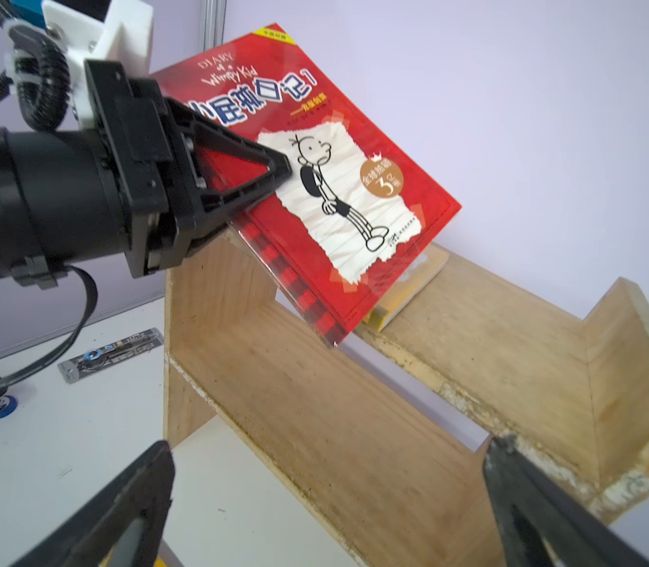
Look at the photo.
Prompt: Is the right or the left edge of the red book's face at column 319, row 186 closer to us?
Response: left

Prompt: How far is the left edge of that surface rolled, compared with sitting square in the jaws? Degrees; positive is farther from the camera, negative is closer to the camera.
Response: -13

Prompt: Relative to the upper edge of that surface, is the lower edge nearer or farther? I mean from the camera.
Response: nearer

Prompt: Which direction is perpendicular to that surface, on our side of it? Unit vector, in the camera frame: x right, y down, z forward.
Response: (0.22, -0.37, -0.90)

